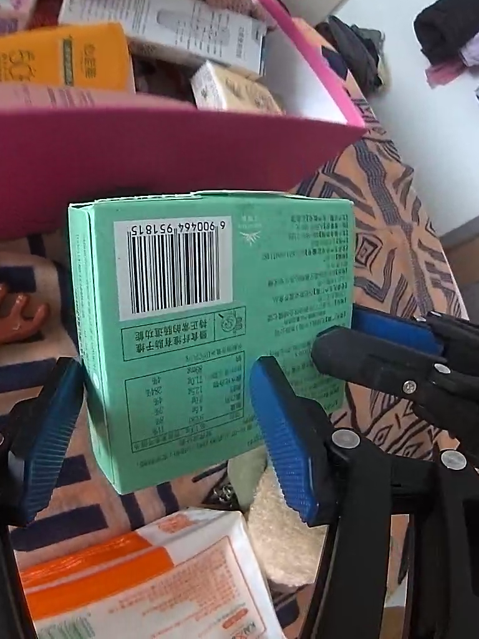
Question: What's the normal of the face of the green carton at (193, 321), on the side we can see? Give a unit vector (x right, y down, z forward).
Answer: (0.60, 0.18, -0.78)

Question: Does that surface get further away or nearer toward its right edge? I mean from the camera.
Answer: further away

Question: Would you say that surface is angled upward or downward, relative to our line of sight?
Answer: down

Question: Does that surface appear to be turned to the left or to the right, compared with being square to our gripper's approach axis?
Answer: right

